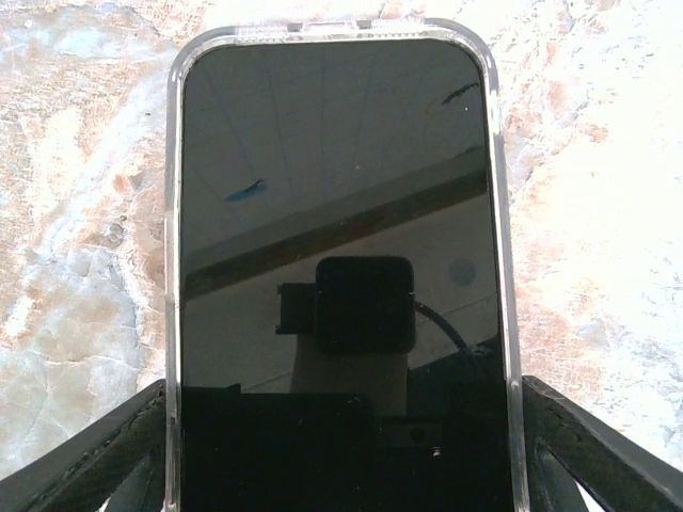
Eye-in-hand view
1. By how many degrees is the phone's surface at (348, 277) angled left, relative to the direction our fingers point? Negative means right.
1
